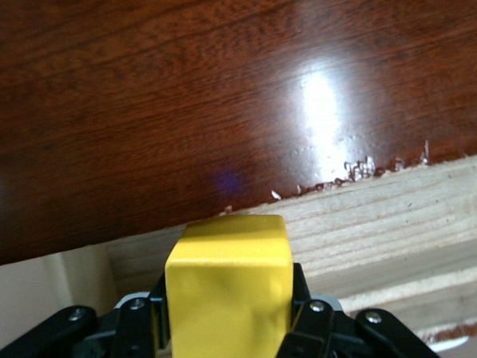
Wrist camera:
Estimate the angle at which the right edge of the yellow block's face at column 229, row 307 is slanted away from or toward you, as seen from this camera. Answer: toward me by 7 degrees
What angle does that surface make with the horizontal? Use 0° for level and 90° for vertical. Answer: 9 degrees
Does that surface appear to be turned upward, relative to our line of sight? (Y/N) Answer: N
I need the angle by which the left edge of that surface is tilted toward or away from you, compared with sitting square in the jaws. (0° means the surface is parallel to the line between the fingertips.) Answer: away from me by 2 degrees
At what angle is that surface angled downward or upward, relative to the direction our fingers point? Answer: downward by 2 degrees
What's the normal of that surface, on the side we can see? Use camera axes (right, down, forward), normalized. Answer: [-0.08, 0.19, -0.98]
